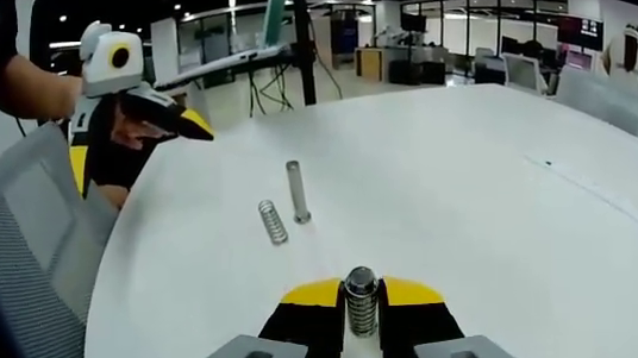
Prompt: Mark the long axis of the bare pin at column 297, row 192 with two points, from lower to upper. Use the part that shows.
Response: column 303, row 223 and column 291, row 160

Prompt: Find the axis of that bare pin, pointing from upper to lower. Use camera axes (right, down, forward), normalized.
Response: (0.11, 0.84, 0.53)

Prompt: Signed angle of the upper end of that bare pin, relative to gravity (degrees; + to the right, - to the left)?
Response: 0

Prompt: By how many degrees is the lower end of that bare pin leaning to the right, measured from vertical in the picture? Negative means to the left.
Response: 11

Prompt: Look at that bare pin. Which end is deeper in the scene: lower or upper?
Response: the lower end

